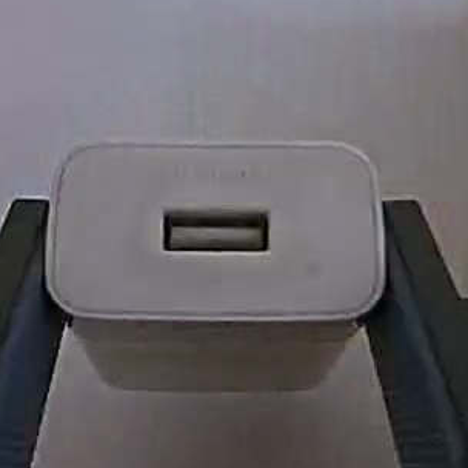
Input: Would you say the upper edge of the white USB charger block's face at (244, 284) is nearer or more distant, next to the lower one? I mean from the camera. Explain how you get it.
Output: Normal (right, down, forward): (-0.02, -0.43, -0.90)
Result: more distant
